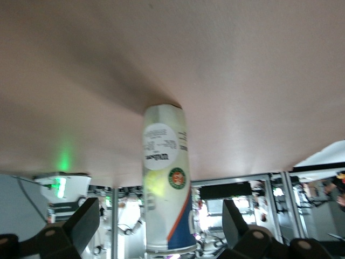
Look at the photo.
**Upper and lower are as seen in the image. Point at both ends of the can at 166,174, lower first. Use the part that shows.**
170,254 and 163,104

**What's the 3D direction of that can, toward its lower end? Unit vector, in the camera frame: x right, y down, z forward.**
x=0.05, y=0.95, z=-0.29

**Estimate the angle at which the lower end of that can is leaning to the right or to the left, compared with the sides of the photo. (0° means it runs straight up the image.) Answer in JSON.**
{"direction": "right", "degrees": 3}

